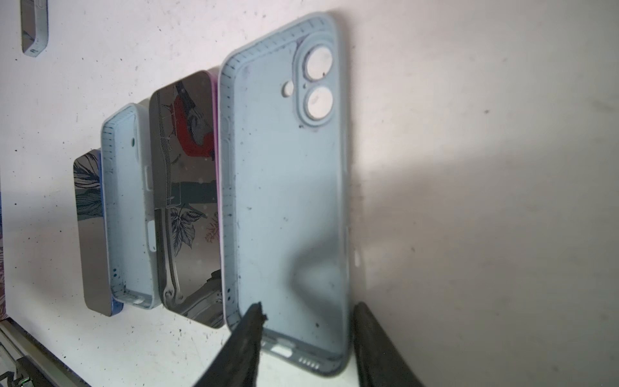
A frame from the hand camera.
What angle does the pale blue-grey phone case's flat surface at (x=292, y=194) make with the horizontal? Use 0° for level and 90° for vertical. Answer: 0°
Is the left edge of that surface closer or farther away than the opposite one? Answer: Farther away
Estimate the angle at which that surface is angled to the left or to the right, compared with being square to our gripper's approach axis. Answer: Left by 31°
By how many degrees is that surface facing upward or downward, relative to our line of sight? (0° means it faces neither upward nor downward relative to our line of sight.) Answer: Down by 2°
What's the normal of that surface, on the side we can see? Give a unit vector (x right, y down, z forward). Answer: x=-0.46, y=0.03, z=-0.89
